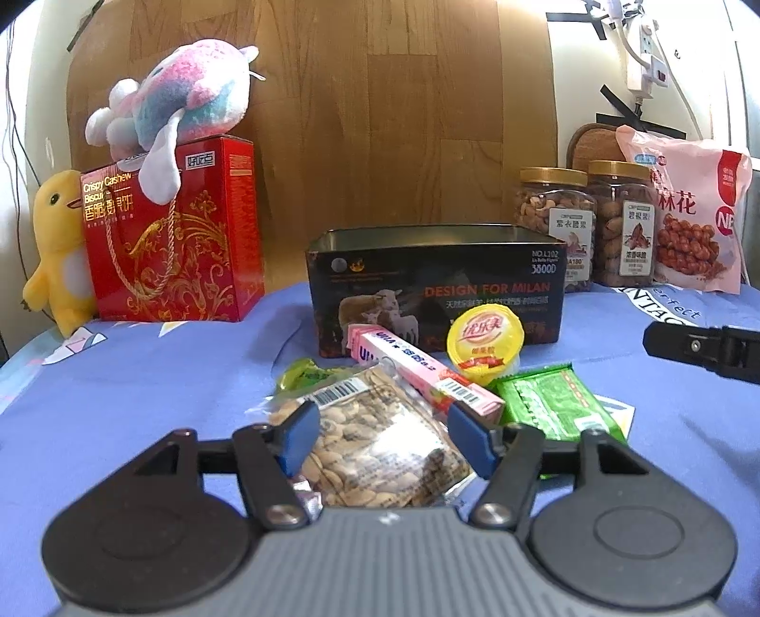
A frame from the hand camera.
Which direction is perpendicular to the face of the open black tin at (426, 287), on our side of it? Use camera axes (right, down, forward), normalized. x=0.02, y=0.33, z=-0.94
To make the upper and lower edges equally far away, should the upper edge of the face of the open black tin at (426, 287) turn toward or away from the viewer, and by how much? Turn it 16 degrees away from the viewer.
